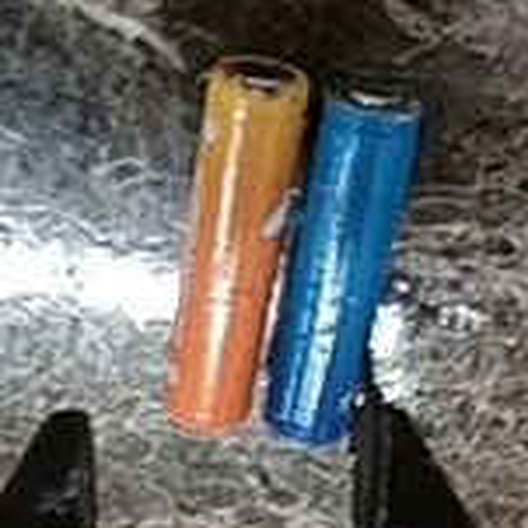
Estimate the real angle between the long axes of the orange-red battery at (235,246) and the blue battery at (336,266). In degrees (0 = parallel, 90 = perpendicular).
2°

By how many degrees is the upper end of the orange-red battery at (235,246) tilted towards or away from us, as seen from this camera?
Towards by 30°

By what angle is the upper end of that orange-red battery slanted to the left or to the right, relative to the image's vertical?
Right by 10°

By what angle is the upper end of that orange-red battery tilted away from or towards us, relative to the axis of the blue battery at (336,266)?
Towards by 1°

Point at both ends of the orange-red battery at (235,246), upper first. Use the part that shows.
(267,60) and (201,432)

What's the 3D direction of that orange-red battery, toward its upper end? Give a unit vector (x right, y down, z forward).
(0.16, -0.86, -0.49)

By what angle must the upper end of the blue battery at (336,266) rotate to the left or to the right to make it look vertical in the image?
Turn it left by 14°

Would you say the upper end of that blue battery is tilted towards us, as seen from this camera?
Yes

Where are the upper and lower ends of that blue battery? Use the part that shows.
(377,92) and (292,440)

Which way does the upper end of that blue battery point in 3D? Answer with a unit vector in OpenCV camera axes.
(0.18, -0.86, -0.48)

